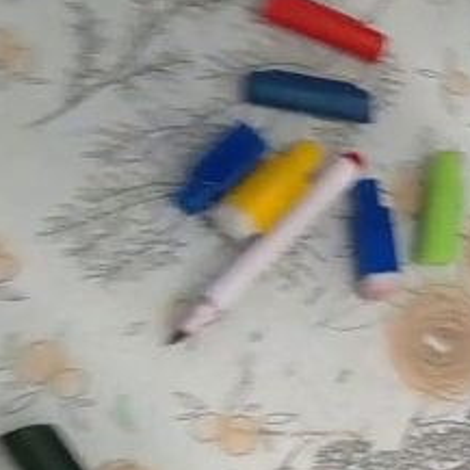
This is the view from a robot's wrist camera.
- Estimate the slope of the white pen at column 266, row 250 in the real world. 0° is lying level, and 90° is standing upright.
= 2°
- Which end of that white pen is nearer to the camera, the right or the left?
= the left end
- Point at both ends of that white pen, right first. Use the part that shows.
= column 359, row 158 and column 170, row 345
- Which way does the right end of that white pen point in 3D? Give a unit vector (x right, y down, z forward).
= x=0.68, y=-0.68, z=0.25
